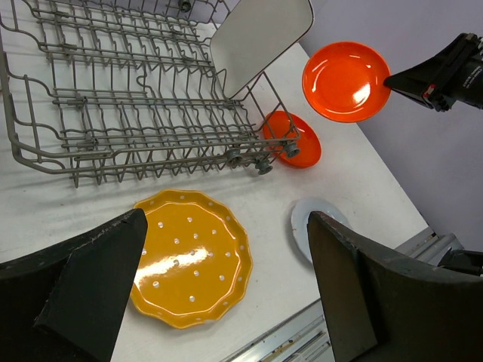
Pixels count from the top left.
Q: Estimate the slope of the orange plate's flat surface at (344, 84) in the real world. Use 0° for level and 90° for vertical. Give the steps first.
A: Normal (right, down, forward): [-0.08, -0.17, -0.98]
Up: [0.45, -0.49, -0.75]
Result: 39 deg
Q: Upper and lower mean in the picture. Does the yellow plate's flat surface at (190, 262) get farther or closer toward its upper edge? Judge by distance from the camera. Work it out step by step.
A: Normal (right, down, forward): [0.43, -0.49, -0.76]
Result: farther
